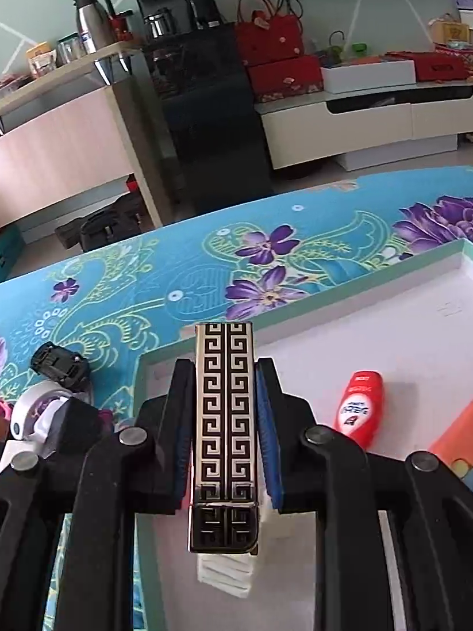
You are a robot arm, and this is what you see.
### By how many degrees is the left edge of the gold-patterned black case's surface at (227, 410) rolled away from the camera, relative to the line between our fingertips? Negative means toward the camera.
-4

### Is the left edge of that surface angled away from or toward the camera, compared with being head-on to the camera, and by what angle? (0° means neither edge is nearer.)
toward the camera by 6 degrees

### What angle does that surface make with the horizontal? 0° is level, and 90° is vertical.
22 degrees

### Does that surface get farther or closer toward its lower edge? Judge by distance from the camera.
closer

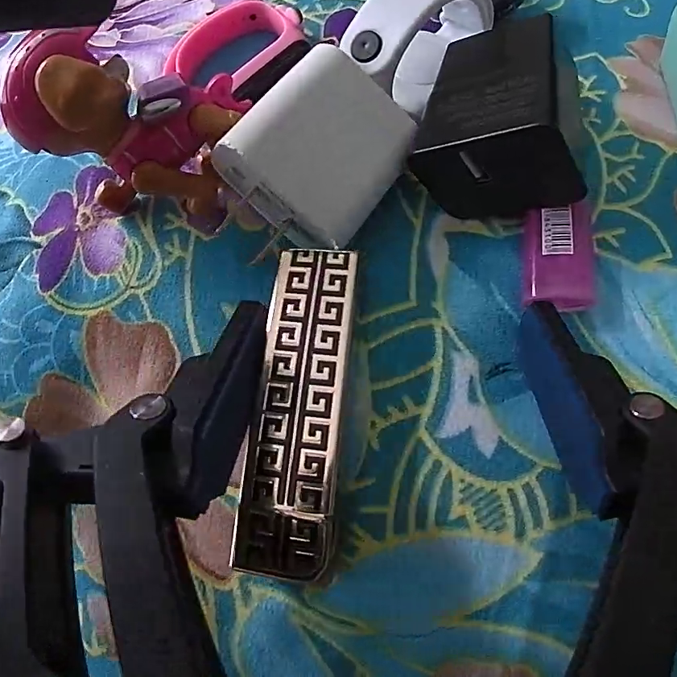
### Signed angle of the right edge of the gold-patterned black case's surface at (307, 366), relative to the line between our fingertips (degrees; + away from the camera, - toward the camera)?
-3

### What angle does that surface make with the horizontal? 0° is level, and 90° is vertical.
4 degrees

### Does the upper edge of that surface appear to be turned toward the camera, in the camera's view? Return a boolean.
false

